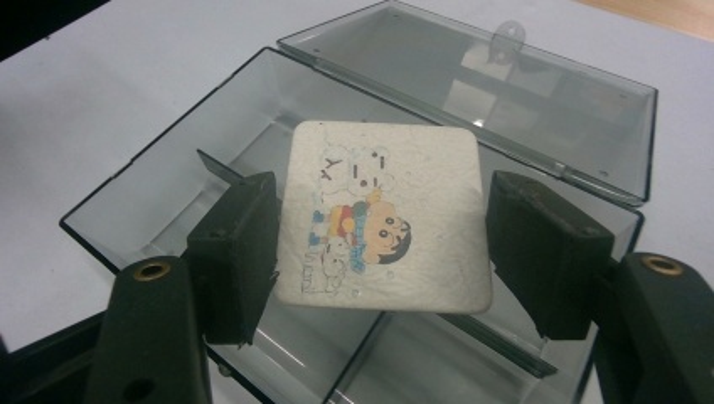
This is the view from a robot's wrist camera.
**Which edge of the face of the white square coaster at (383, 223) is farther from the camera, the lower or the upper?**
upper

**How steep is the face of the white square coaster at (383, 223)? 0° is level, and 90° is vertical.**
11 degrees

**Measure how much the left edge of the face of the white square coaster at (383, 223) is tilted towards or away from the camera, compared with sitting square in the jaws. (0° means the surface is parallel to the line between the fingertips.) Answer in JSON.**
{"direction": "towards", "degrees": 1}

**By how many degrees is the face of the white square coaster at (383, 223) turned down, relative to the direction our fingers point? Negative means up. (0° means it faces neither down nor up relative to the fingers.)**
-39

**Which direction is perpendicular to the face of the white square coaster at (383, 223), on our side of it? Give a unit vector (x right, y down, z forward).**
[0.02, -0.35, -0.93]

